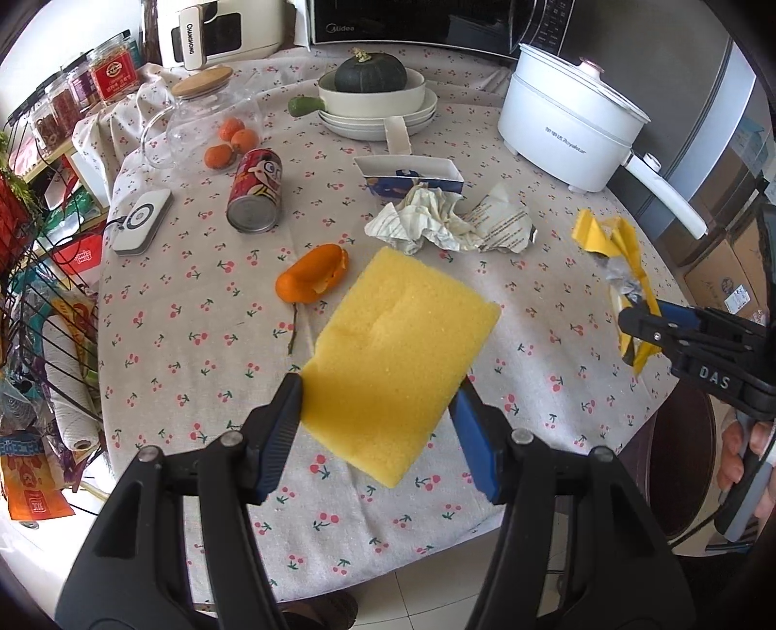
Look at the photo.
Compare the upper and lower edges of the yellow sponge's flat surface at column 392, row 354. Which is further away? The upper edge
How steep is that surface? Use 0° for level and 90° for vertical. 13 degrees
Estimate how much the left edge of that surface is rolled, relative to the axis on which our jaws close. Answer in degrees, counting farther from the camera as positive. 8
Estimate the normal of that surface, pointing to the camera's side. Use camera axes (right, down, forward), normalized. x=-0.09, y=-0.32, z=-0.94
